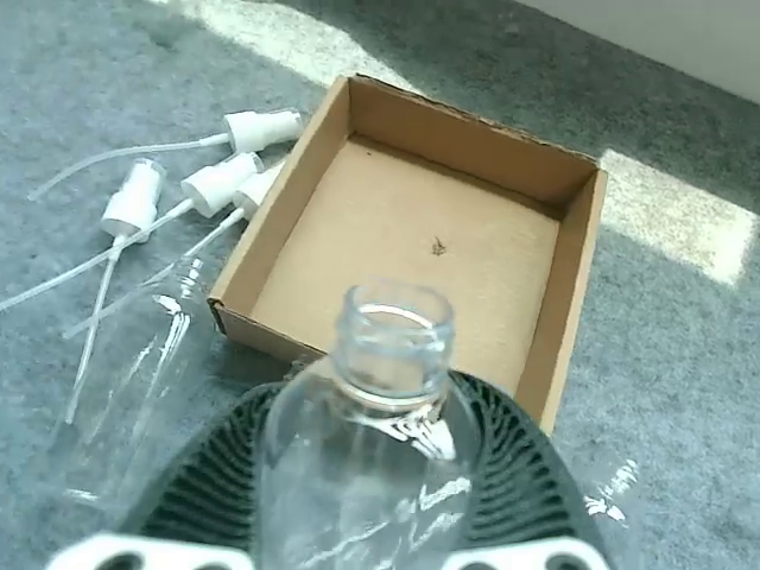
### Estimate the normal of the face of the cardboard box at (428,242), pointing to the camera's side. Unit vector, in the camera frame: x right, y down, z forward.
(0.10, -0.45, -0.89)

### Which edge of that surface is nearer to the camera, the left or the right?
left

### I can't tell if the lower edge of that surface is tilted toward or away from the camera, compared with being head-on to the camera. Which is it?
toward

